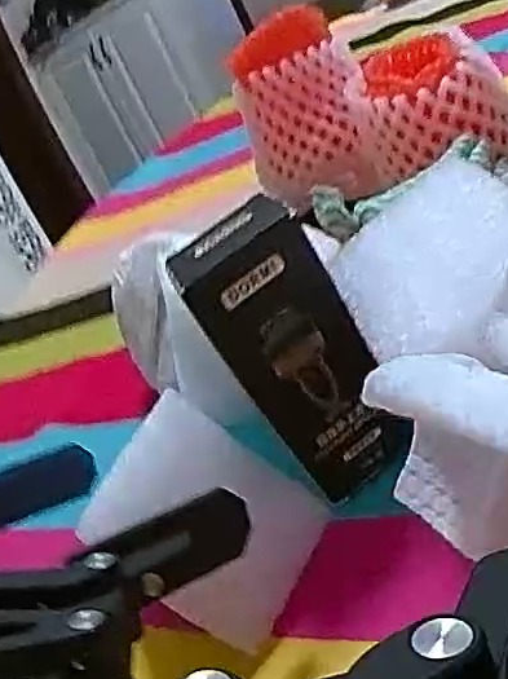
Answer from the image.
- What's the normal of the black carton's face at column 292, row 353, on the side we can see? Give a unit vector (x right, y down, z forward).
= (0.16, 0.30, -0.94)
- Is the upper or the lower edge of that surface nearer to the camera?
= upper
